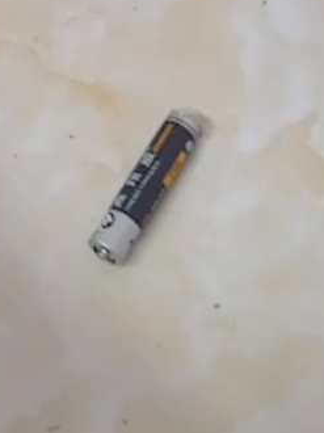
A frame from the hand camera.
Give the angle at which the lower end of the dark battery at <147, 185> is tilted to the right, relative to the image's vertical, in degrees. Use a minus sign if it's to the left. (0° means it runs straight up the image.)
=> -31
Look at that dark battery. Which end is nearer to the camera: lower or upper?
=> the lower end
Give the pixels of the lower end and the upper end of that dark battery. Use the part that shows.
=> <102, 259> and <192, 110>
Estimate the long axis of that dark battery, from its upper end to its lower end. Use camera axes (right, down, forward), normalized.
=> (-0.49, 0.79, -0.38)
